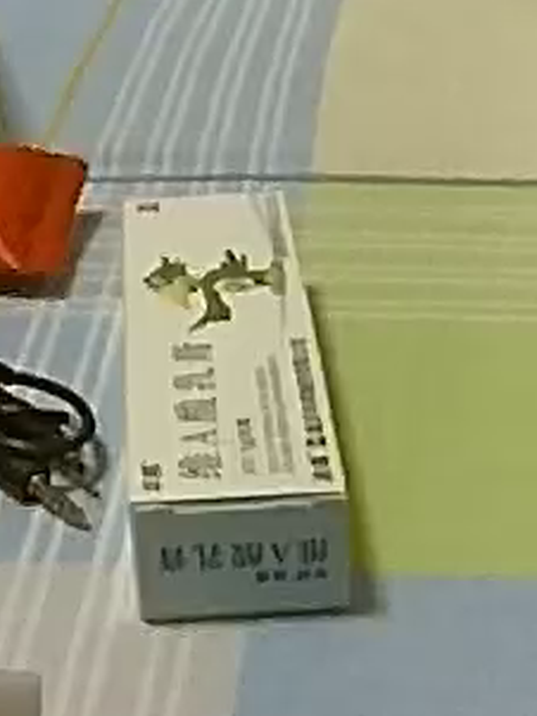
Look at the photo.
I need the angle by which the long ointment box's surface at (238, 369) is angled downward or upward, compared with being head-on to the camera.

59° up

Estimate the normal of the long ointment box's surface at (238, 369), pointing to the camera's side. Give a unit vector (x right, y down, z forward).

x=-0.02, y=-0.86, z=-0.51

